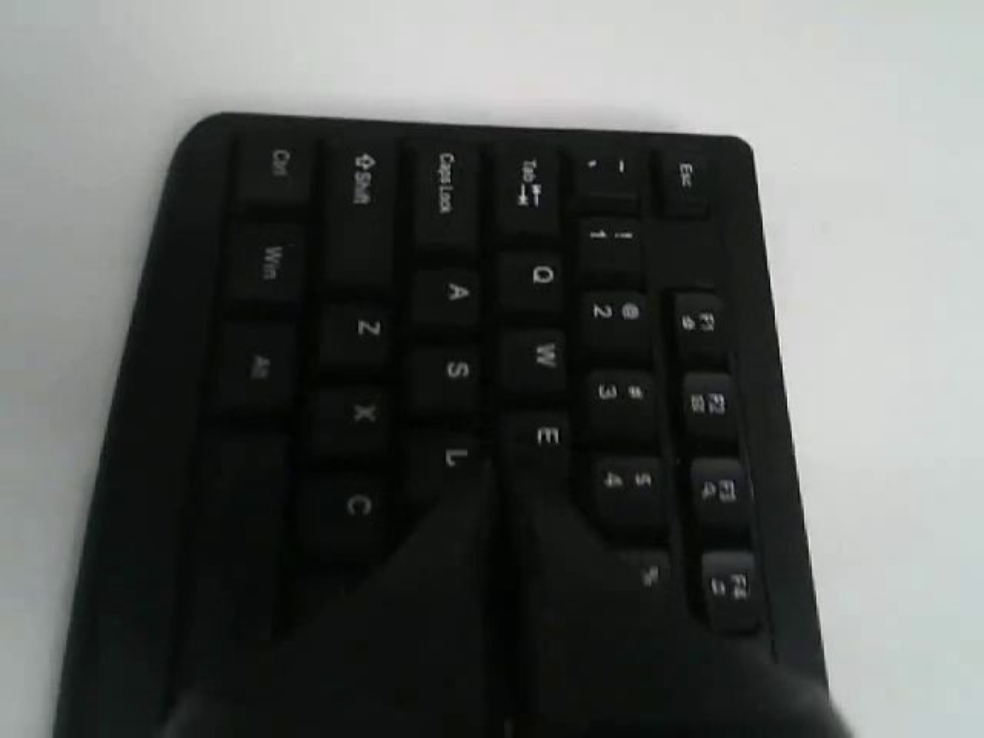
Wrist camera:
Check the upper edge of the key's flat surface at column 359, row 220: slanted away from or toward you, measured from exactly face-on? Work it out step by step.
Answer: Normal (right, down, forward): x=0.13, y=-0.29, z=-0.95
Result: Away from me.
